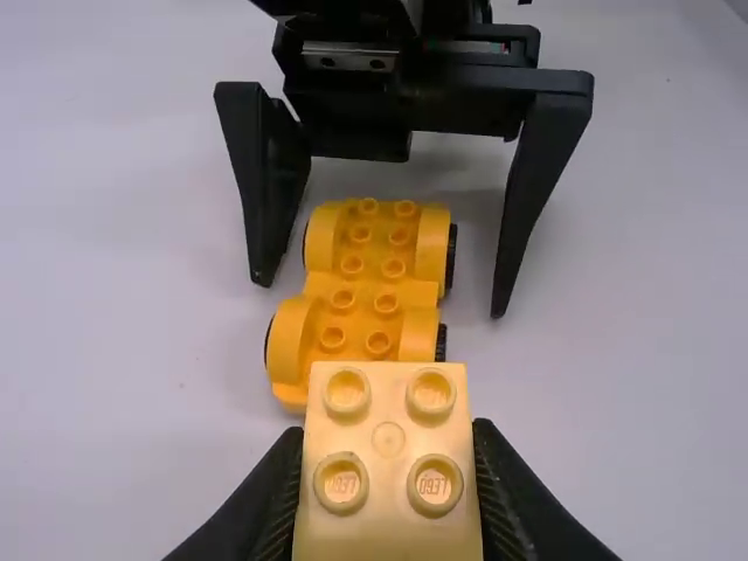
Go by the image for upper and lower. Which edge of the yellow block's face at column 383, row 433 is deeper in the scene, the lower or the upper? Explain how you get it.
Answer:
Normal (right, down, forward): (-0.06, -0.52, -0.85)
Result: upper
